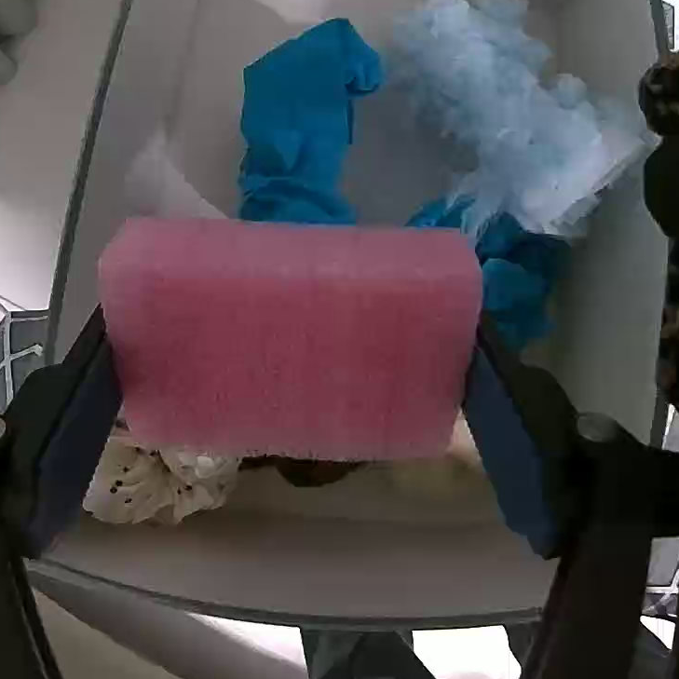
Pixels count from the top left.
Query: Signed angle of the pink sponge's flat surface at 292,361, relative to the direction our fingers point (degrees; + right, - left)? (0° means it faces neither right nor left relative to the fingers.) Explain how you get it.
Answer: Normal (right, down, forward): (0.05, 0.52, -0.85)
Fingers: (-0.09, -0.54, 0.84)
Result: -2
